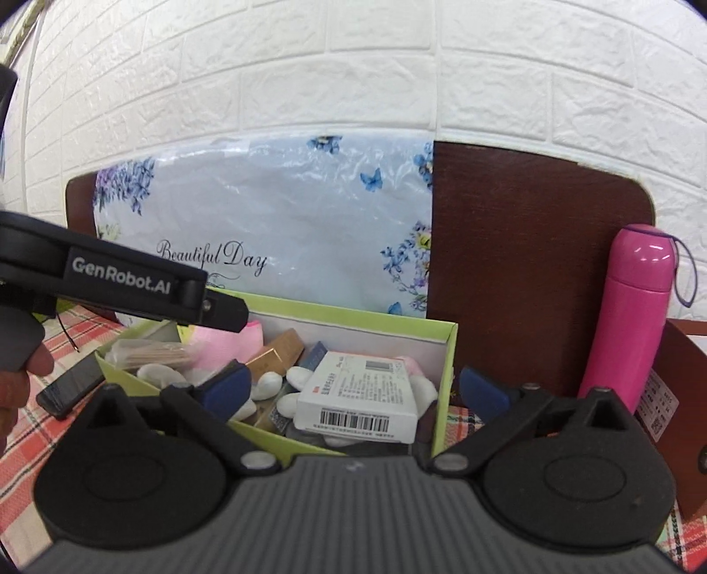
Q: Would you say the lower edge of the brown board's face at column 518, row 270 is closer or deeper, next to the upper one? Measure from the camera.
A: Deeper.
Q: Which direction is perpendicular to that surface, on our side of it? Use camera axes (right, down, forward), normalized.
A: [-0.29, 0.30, -0.91]
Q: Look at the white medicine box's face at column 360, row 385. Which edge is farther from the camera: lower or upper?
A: Upper.
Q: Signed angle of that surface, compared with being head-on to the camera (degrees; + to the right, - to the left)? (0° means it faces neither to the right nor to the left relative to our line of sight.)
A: 3
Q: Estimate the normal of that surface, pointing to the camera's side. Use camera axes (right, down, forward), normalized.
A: [0.02, -0.99, -0.15]
